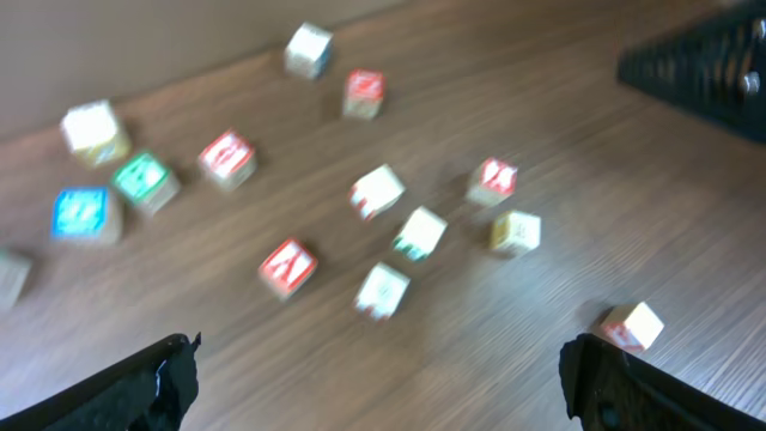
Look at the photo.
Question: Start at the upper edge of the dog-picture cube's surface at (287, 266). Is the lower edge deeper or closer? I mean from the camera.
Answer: Closer

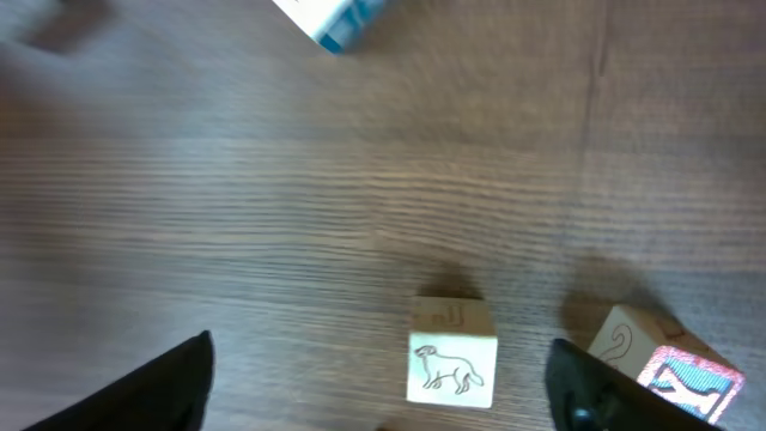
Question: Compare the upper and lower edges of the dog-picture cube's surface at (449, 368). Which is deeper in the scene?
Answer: Lower

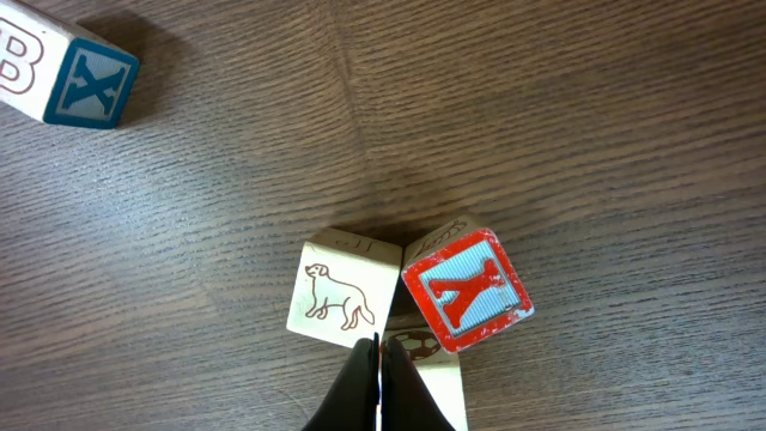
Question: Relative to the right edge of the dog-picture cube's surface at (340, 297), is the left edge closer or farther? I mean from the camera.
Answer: Farther

